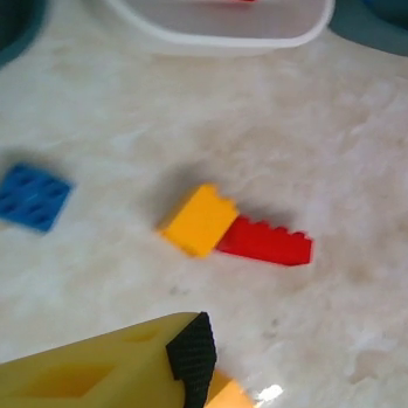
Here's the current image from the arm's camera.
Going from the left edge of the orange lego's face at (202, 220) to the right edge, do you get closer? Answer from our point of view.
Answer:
no
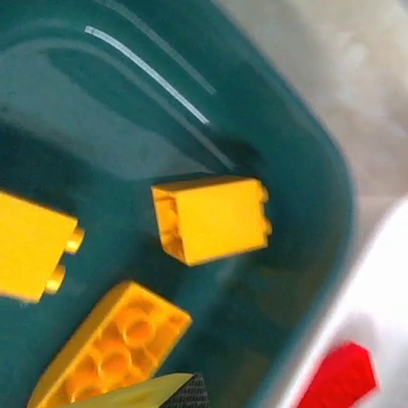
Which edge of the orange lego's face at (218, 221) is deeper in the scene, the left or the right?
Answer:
the right edge
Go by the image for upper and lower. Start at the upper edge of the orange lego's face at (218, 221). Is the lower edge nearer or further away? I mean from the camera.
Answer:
further away
